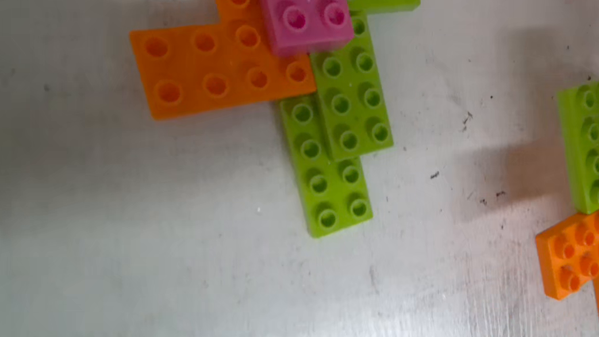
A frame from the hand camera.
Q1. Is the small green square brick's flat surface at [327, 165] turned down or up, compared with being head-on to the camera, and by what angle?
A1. 2° down

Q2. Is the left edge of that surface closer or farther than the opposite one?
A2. closer

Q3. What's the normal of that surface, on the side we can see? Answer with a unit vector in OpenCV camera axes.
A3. x=0.18, y=0.04, z=-0.98

